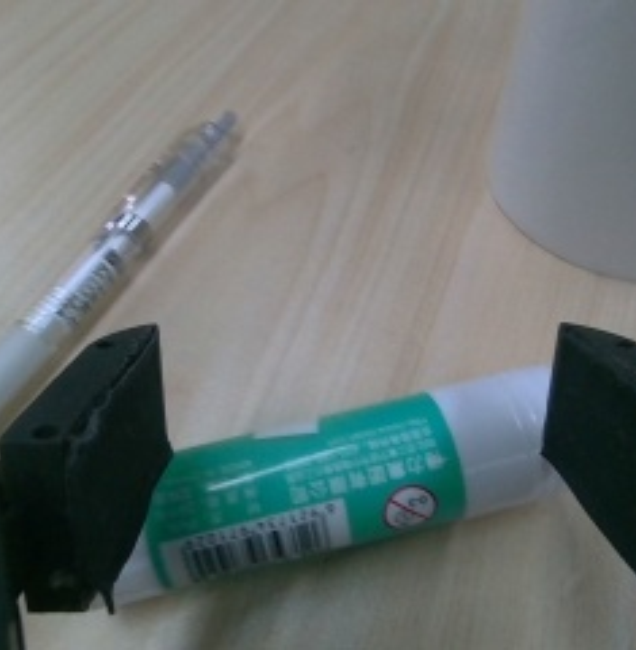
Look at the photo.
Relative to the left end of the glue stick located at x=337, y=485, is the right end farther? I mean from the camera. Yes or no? yes
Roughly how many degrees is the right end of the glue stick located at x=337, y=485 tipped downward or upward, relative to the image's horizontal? up by 15°
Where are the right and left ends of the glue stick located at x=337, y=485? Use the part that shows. x=569, y=421 and x=105, y=548
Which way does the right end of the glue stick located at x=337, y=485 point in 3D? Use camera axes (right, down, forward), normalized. (0.96, -0.23, 0.16)
